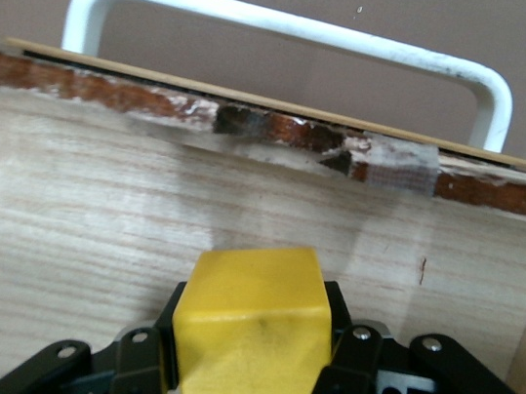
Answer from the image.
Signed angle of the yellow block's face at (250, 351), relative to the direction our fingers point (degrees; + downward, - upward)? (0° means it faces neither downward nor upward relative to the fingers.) 1
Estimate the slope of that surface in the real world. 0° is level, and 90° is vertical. 5 deg
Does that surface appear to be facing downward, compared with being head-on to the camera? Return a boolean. true
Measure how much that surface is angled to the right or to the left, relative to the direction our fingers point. to the right by 2 deg
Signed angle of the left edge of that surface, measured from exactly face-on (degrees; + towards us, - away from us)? -2
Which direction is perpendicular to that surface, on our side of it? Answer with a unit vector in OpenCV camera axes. [-0.01, 0.22, -0.98]
